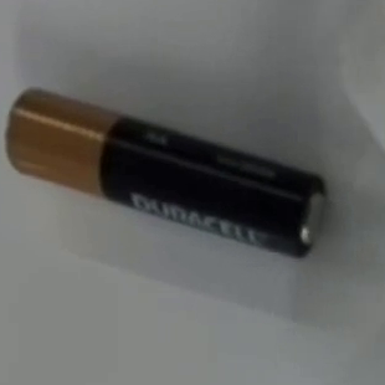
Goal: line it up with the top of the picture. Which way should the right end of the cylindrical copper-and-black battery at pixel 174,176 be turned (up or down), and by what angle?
turn it up by 18°
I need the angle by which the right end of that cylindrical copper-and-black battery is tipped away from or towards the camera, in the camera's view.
towards by 21°
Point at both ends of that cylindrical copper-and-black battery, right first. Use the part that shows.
319,223 and 8,123
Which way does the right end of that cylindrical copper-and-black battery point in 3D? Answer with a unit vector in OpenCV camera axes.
[0.90, 0.26, -0.34]
